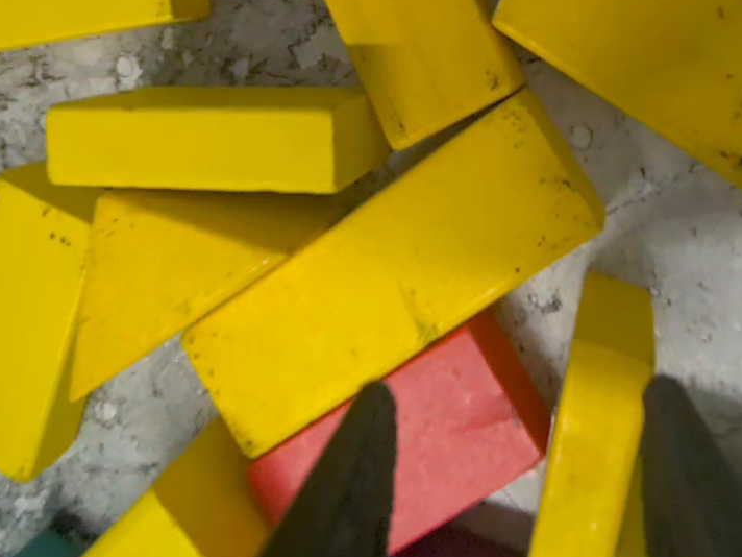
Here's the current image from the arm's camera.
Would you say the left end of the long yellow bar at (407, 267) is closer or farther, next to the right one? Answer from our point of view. farther
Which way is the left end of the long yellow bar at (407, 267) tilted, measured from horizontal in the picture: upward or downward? down
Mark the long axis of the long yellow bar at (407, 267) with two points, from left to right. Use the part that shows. (216, 410) and (568, 146)
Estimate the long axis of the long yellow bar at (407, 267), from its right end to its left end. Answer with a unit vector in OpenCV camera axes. (-0.75, 0.50, 0.43)
